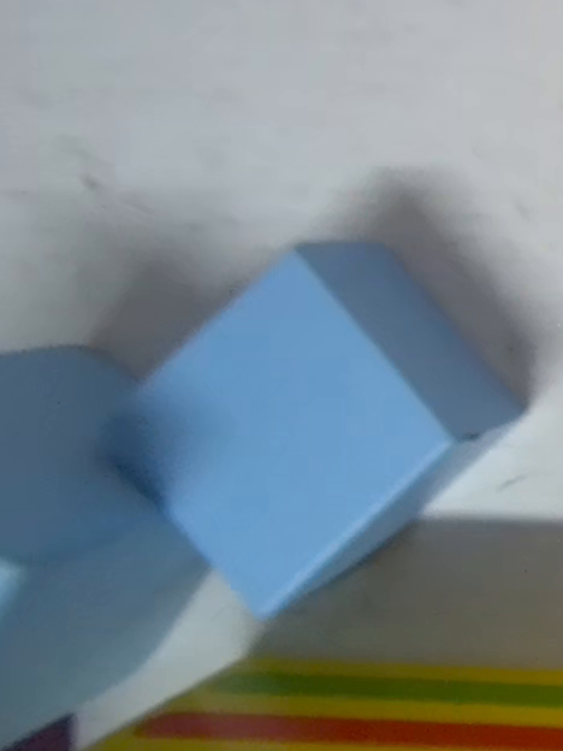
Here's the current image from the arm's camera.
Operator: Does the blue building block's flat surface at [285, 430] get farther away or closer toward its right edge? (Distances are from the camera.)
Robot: closer
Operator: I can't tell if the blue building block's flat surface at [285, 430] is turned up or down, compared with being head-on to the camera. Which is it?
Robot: down
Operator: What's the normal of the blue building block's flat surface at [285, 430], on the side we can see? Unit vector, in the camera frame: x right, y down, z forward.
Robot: [-0.61, 0.15, -0.78]
